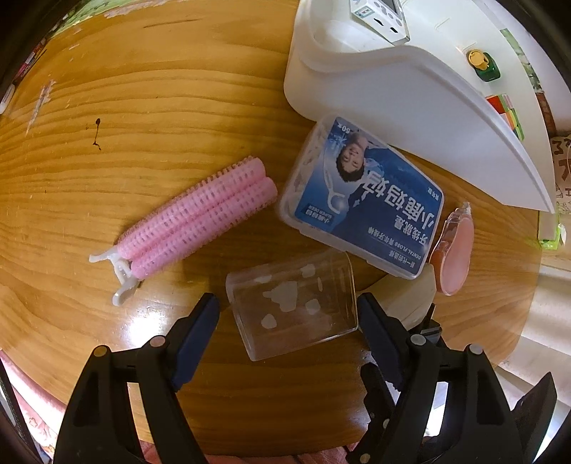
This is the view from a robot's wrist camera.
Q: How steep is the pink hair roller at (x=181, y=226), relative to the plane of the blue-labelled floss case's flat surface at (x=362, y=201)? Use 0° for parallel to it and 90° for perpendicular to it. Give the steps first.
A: Ends: right (x=269, y=175); left (x=99, y=285)
Axis, left to right (right, down, forward): x=0.85, y=-0.50, z=0.16
Other normal: x=0.19, y=0.09, z=-0.98
Result: 2°
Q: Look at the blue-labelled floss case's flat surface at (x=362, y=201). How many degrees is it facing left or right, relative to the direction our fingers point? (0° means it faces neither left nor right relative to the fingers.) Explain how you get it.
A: Normal (right, down, forward): x=0.19, y=0.09, z=-0.98
Fingers: x=-0.01, y=-0.24, z=0.97
Result: right by 10°
